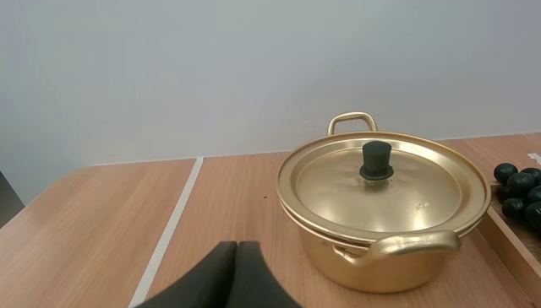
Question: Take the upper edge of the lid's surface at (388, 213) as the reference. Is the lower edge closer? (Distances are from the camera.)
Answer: Yes

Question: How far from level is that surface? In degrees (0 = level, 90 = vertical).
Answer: 1 degree

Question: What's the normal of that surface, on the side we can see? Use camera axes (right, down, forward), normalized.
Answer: [-0.09, -0.89, -0.45]

